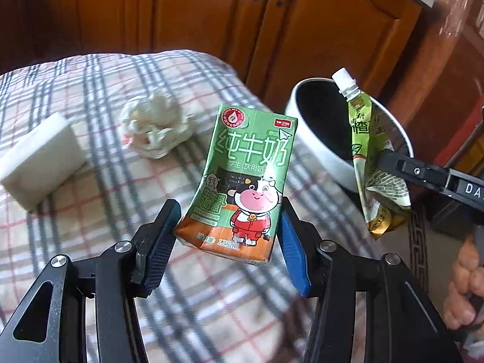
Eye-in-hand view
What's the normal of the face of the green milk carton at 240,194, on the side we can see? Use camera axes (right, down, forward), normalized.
x=-0.01, y=-0.38, z=-0.92
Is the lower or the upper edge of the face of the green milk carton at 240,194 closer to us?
Lower.
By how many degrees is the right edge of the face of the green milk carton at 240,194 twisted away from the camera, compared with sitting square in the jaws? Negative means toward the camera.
-5
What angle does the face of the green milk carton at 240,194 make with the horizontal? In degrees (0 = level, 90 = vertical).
16°.
